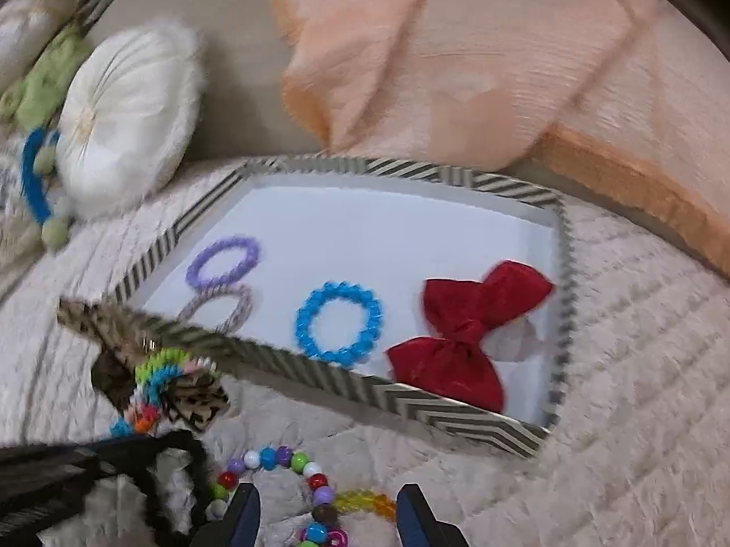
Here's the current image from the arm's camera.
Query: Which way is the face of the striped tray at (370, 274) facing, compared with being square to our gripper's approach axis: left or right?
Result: left
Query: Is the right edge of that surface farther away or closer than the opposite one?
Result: closer
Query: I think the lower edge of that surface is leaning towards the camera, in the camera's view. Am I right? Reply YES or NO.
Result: YES
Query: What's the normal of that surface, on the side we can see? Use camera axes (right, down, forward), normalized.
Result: (-0.11, -0.75, -0.66)
